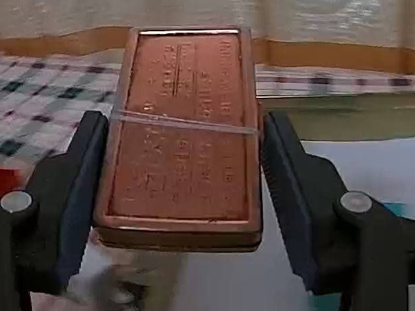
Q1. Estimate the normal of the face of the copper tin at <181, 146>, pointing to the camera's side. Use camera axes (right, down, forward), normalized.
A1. [-0.03, -0.50, -0.87]

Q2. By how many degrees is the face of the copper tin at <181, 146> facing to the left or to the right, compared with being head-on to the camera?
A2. Left by 5 degrees.

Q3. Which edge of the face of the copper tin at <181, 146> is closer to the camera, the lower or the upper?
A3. Lower.

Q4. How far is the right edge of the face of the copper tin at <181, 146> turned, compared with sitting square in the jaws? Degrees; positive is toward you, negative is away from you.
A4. 5

